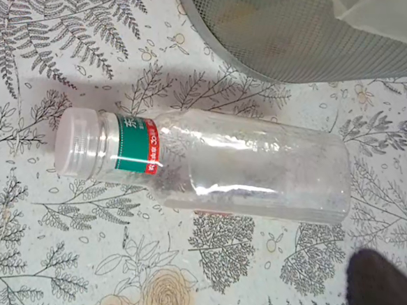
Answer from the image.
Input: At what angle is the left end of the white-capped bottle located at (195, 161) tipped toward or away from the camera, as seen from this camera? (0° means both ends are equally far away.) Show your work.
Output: Ends: left (57, 130); right (349, 197)
Axis, right to left (right, down, forward): (-0.92, -0.18, -0.34)
Result: Toward by 21°.
